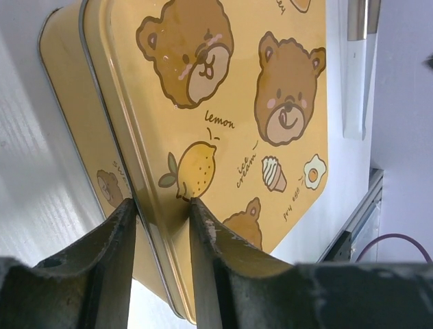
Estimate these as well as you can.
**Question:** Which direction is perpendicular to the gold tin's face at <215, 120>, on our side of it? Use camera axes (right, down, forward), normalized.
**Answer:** [0.75, 0.14, -0.65]

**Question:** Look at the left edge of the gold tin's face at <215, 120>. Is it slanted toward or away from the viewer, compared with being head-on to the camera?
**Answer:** Toward.

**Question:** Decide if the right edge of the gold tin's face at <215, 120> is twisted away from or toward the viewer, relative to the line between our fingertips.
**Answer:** Away.

